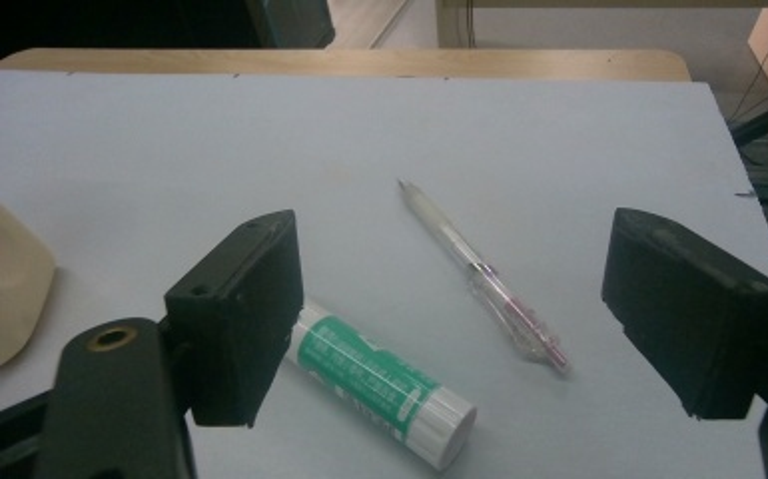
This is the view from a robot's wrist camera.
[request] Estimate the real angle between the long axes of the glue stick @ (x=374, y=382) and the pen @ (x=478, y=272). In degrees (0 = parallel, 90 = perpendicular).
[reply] 26 degrees.
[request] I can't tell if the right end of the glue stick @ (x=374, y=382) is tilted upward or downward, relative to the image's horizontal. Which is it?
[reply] Down.
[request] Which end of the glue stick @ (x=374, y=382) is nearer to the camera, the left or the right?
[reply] Right.
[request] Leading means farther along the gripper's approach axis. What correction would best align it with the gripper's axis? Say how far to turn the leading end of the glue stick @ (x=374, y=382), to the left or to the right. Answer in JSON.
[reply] {"turn": "right", "degrees": 56}
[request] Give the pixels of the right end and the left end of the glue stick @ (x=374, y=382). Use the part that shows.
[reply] (x=463, y=443) and (x=288, y=323)
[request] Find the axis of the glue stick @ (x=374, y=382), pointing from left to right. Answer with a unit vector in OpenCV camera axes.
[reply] [0.77, 0.37, -0.53]
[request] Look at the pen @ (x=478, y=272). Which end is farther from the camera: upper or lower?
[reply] Upper.
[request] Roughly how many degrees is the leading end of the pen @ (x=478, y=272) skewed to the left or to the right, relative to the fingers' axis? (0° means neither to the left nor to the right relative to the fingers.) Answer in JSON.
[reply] {"direction": "left", "degrees": 32}
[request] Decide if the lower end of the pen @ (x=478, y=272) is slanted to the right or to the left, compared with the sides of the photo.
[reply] Right.
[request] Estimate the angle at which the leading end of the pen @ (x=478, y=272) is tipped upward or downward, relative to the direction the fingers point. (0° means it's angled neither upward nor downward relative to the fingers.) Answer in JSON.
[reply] {"direction": "up", "degrees": 27}
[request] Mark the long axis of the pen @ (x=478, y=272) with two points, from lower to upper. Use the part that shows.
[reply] (x=562, y=372) and (x=400, y=179)
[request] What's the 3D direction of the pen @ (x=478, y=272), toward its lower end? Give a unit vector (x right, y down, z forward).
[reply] [0.42, 0.62, -0.66]
